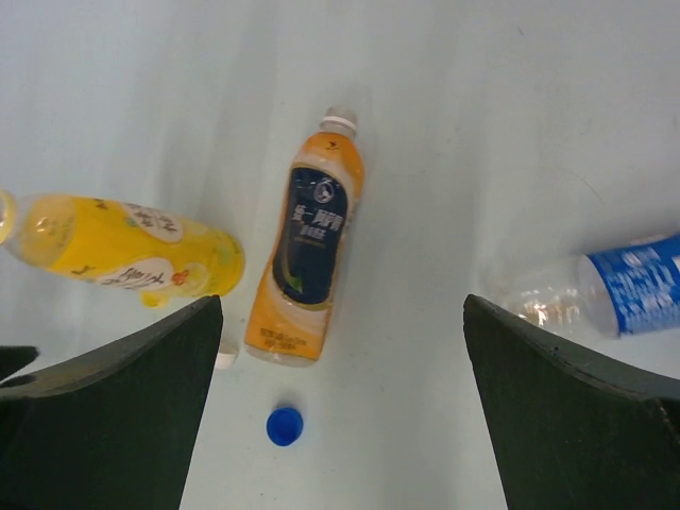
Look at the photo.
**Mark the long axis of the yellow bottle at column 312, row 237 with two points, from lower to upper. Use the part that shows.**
column 281, row 363 and column 344, row 109

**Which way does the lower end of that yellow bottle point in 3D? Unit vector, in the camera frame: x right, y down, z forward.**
x=-0.23, y=0.97, z=-0.12

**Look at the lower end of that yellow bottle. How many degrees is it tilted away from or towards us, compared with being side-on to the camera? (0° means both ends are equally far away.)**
towards us by 9°

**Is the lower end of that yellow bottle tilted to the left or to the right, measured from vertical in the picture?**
to the left

